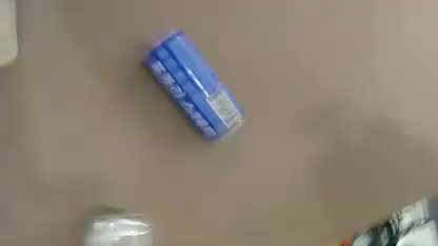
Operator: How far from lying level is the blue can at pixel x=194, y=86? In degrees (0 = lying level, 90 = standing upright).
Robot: 0°
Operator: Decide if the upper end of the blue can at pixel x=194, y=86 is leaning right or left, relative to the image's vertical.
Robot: left
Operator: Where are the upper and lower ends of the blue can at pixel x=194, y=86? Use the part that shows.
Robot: x=157, y=41 and x=231, y=132
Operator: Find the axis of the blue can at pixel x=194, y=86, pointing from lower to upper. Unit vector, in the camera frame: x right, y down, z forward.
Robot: (-0.63, -0.77, -0.11)
